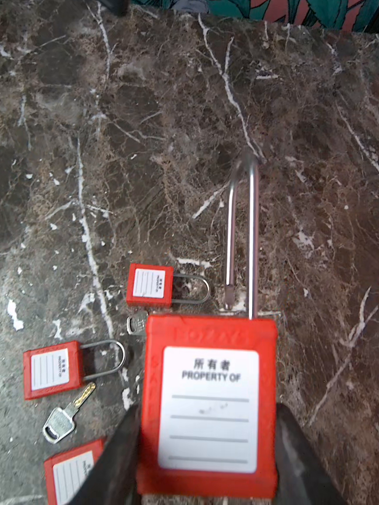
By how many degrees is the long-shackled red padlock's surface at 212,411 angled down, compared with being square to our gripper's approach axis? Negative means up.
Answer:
-34
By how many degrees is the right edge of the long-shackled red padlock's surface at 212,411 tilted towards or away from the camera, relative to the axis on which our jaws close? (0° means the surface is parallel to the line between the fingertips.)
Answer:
0°
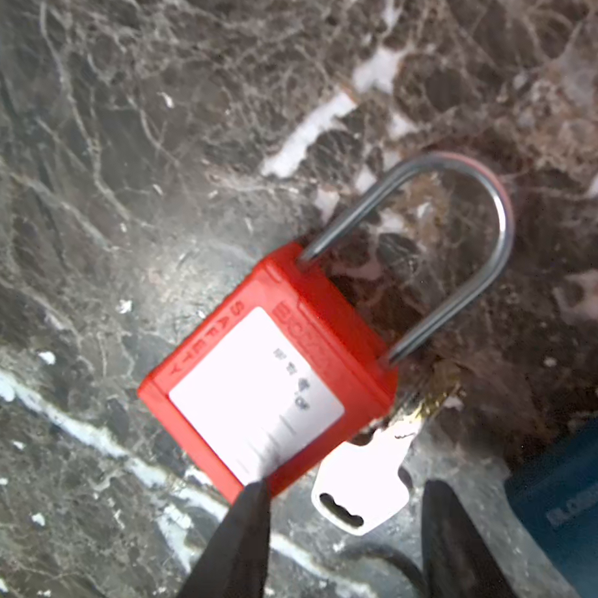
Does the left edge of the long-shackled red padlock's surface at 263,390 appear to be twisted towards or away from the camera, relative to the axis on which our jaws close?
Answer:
Away from the camera
